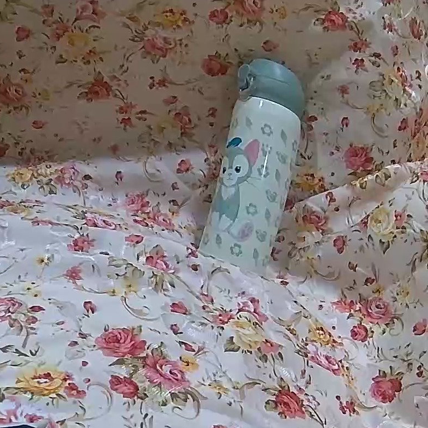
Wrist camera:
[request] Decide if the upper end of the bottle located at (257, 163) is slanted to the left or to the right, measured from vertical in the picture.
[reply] right
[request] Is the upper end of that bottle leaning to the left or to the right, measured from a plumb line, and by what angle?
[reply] left by 4°
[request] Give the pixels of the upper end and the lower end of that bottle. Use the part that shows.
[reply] (271, 61) and (233, 264)
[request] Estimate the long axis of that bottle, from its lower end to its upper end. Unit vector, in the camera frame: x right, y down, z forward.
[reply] (0.28, -0.96, 0.05)
